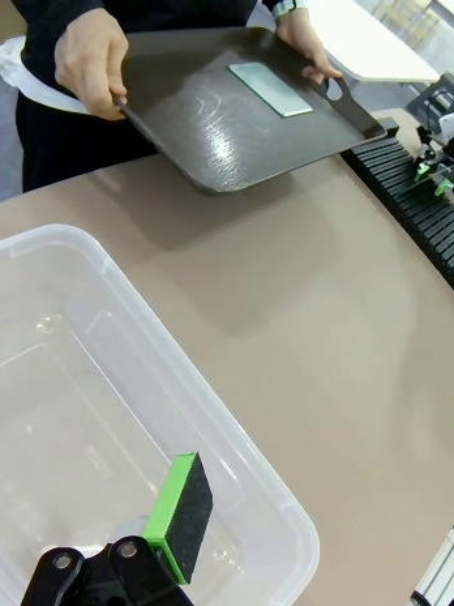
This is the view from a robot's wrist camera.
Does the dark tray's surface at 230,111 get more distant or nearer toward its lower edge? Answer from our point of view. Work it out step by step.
Normal (right, down, forward): [0.42, -0.49, -0.77]
Result: nearer
